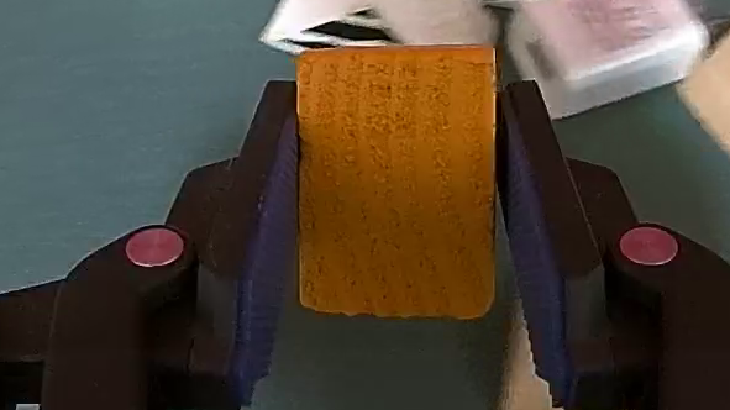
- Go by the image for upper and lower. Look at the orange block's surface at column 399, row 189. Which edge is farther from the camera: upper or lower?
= Lower
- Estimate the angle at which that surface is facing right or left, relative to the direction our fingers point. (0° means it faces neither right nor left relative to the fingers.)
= Left by 6 degrees
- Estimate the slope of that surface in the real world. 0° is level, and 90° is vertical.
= 46 degrees
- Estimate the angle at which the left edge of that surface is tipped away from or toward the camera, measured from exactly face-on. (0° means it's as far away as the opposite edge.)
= Away by 6 degrees
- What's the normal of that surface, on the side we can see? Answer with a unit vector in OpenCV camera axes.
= [-0.14, 0.32, -0.94]
